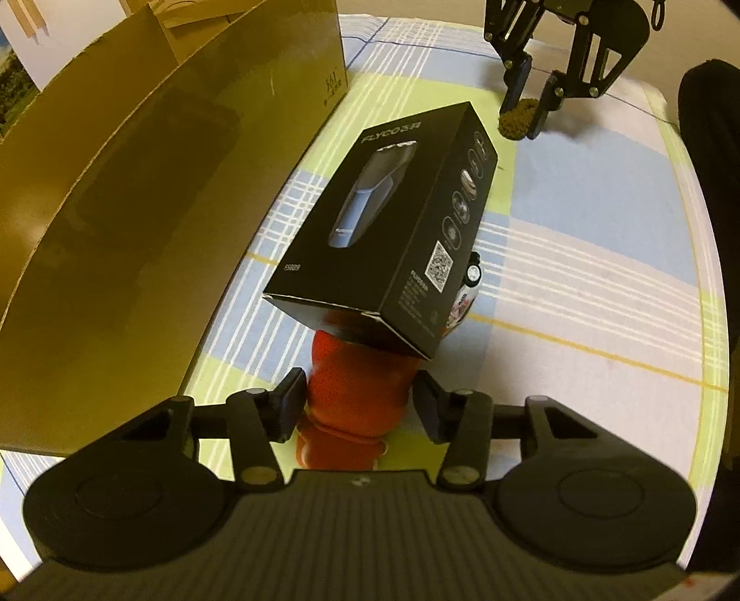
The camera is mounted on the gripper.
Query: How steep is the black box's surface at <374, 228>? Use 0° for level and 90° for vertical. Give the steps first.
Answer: Normal (right, down, forward): x=-0.53, y=-0.49, z=-0.69
Up: x=-0.09, y=-0.37, z=-0.93
Result: 30°.
